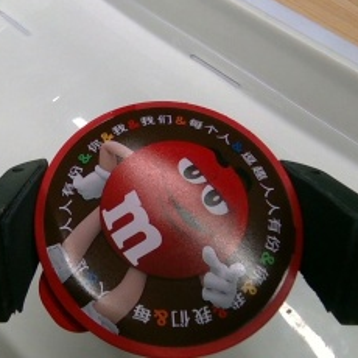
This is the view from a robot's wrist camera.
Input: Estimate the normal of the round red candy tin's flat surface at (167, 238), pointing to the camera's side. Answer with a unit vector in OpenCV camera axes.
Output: x=0.14, y=-0.36, z=-0.92
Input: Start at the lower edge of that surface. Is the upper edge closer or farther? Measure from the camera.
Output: farther
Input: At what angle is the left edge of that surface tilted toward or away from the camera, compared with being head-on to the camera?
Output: 6 deg toward the camera
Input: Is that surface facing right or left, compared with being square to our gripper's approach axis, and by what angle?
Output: 0 deg
